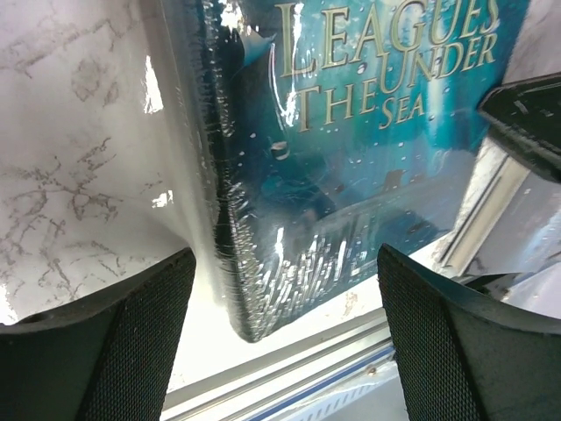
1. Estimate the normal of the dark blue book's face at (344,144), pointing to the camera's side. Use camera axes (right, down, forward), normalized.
[0.50, 0.51, -0.70]
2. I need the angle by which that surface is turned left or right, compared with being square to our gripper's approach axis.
right by 32°
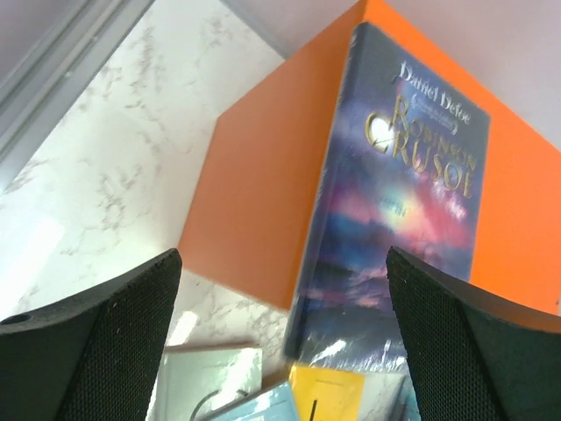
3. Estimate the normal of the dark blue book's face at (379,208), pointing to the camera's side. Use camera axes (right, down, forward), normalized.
[0.49, -0.06, -0.87]
